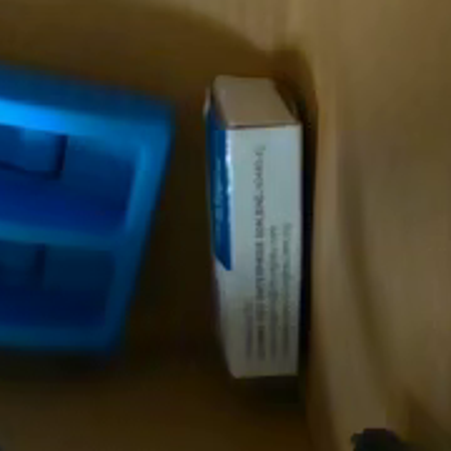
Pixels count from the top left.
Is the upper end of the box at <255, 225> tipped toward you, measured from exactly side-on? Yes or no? yes
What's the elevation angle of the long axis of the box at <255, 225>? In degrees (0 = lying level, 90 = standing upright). 5°
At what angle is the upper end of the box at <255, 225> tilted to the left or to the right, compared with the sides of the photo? 1° left
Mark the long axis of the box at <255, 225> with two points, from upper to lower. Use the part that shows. <253, 76> and <257, 376>
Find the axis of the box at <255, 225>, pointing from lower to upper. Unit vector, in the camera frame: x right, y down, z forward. [-0.02, -0.93, -0.36]
